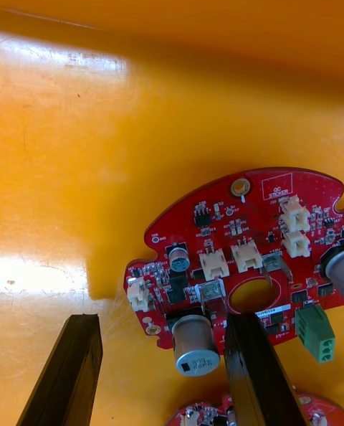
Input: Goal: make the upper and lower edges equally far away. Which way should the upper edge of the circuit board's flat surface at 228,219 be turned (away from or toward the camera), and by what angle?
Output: turn it away from the camera by 34 degrees
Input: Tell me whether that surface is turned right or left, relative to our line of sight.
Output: right
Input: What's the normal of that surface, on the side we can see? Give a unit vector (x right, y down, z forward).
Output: (0.09, 0.53, -0.84)
